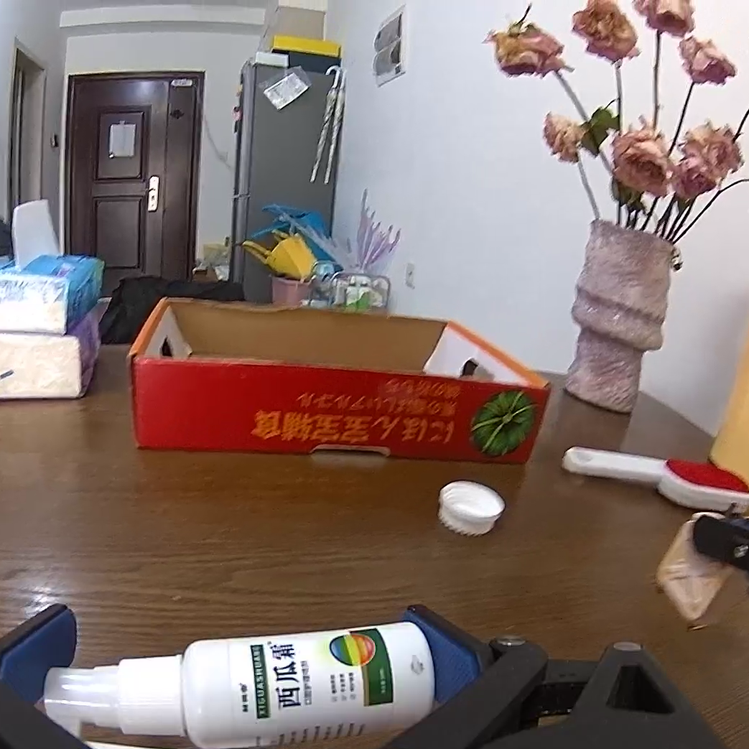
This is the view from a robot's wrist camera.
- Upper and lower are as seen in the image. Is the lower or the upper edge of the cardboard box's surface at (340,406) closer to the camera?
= the upper edge
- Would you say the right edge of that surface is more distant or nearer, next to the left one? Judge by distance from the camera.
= more distant
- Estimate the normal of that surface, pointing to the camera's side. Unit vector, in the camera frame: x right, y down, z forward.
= x=0.26, y=0.36, z=-0.90
